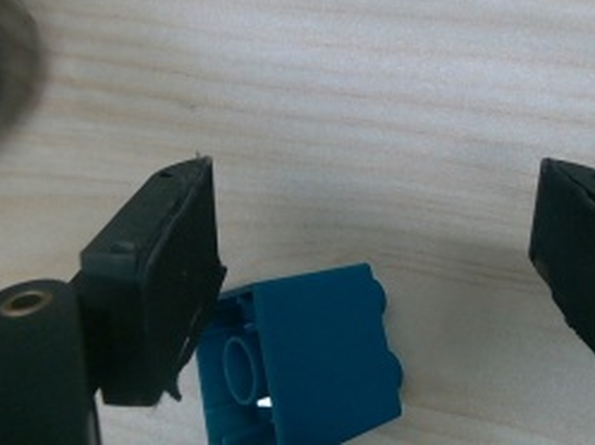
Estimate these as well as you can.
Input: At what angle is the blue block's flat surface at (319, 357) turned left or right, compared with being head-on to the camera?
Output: Right by 33°.
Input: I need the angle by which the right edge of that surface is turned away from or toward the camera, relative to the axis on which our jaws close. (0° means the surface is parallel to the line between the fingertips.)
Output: Away from the camera by 34°.
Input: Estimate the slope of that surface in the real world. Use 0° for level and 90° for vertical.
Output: 40°.
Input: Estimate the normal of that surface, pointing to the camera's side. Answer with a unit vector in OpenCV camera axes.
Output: [0.51, -0.18, -0.84]
